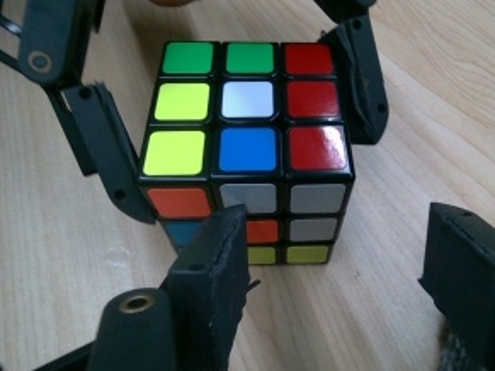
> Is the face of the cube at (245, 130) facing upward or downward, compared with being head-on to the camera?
Up
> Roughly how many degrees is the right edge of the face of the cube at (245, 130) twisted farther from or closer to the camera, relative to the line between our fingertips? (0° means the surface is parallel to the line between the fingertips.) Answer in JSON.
{"direction": "farther", "degrees": 3}
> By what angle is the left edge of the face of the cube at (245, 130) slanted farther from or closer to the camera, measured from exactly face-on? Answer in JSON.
{"direction": "farther", "degrees": 5}
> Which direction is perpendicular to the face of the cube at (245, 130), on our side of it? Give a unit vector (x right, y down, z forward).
[-0.08, -0.54, -0.84]
